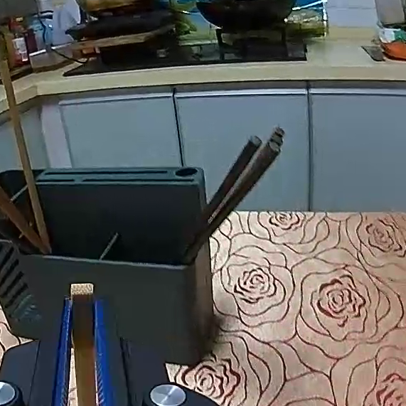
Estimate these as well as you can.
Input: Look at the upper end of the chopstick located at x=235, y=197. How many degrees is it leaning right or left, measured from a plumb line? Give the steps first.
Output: Ends: upper x=285, y=132; lower x=182, y=261
Axis, lower to upper (right, down, forward): [0.43, -0.58, -0.70]
Up: [-0.07, -0.88, -0.46]
Result: Right by 32°
